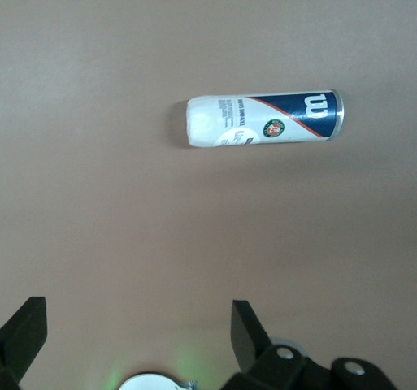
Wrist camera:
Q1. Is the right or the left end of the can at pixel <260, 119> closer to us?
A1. left

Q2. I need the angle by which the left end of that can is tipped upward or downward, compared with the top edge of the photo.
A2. 3° down

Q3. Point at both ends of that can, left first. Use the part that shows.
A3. <186, 123> and <343, 116>

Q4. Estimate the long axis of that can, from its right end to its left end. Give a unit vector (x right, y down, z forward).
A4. (-0.99, 0.05, -0.14)

